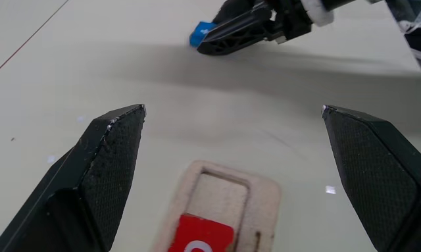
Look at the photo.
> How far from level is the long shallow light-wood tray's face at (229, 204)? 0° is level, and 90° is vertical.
1 deg.
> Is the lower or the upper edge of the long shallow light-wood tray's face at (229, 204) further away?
Upper.
